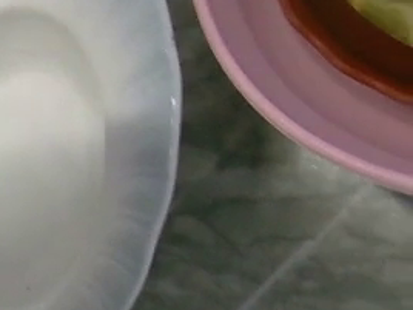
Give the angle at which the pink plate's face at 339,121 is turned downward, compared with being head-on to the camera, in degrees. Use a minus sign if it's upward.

-45

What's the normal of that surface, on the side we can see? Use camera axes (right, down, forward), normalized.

(-0.05, -0.69, -0.73)

